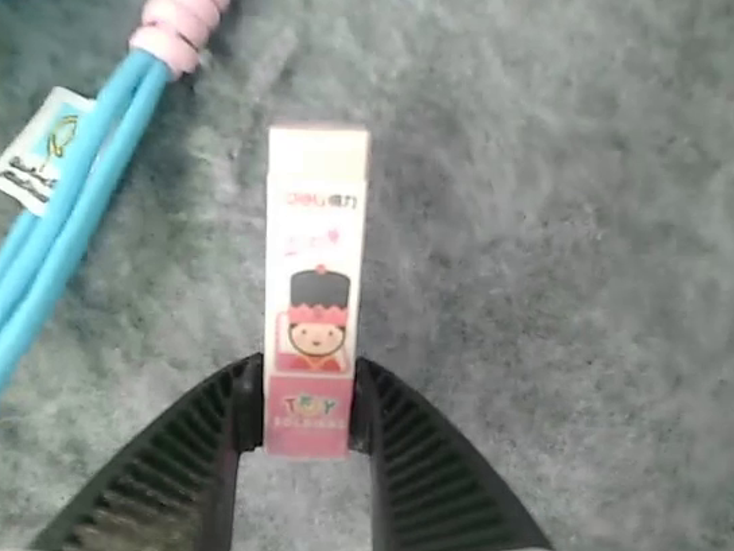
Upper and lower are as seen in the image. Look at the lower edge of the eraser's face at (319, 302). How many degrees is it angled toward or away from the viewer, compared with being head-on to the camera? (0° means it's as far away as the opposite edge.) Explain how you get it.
Normal (right, down, forward): [0.04, 0.31, -0.95]
Result: away from the viewer by 20 degrees

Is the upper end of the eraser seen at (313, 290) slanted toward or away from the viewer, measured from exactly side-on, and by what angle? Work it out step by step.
Ends: upper (318, 124); lower (308, 458)
Axis, lower to upper (right, down, forward): [0.05, -0.95, -0.30]
Result: toward the viewer by 21 degrees

